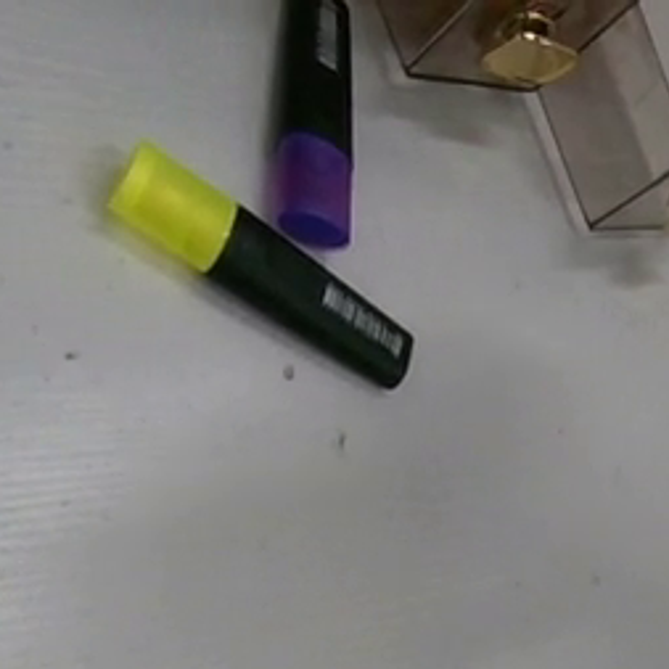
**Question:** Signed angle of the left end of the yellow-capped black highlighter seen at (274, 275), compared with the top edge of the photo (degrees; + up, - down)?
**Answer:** 33

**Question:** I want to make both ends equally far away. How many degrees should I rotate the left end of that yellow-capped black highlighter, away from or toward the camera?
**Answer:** Turn it 18° away from the camera.

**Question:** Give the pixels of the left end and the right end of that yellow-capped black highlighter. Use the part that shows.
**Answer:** (122, 175) and (411, 366)

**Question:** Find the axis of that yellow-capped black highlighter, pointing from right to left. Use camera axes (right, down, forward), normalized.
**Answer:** [-0.79, -0.49, -0.36]

